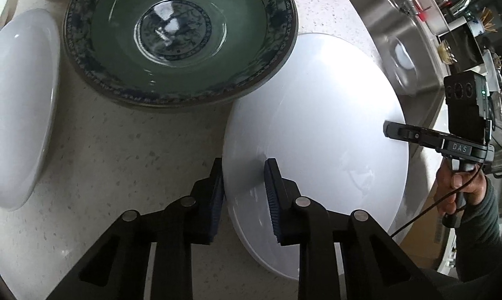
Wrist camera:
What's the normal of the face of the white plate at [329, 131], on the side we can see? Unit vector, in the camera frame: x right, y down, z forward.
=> [0.34, 0.03, -0.94]
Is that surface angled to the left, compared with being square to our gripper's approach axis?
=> no
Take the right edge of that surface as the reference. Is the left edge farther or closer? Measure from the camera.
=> closer
